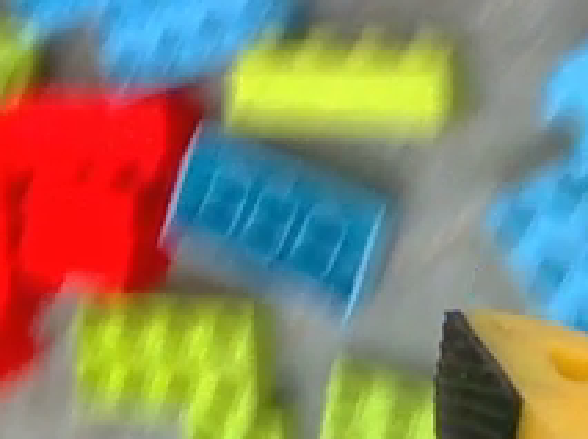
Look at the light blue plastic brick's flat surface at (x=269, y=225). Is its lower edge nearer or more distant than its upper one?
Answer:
More distant
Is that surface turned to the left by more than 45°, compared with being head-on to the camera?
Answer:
No
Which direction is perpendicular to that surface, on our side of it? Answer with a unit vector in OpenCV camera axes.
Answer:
[-0.37, 0.21, -0.91]
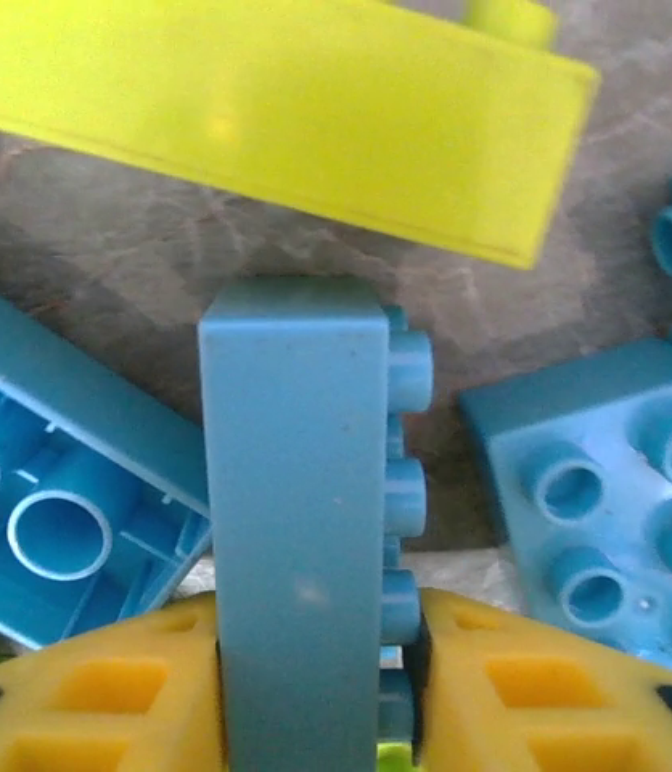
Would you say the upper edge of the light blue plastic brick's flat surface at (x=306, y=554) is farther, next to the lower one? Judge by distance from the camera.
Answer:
No
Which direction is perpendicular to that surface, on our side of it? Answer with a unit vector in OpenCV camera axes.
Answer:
[0.04, 0.27, -0.96]
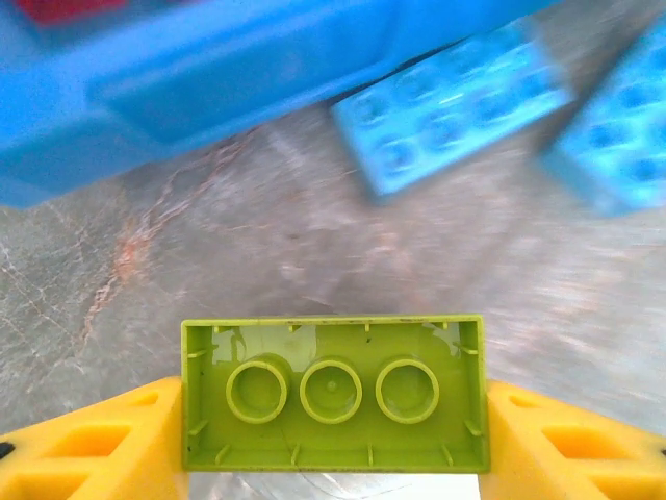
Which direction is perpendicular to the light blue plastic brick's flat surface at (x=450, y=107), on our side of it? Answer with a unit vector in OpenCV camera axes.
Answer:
[0.05, -0.05, -1.00]
